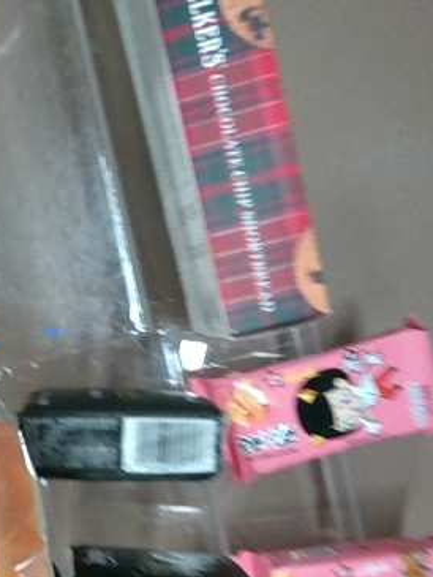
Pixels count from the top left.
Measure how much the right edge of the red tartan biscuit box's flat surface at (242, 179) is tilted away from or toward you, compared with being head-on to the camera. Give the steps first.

Normal (right, down, forward): [0.18, -0.02, -0.98]
Result: 12° away from me.

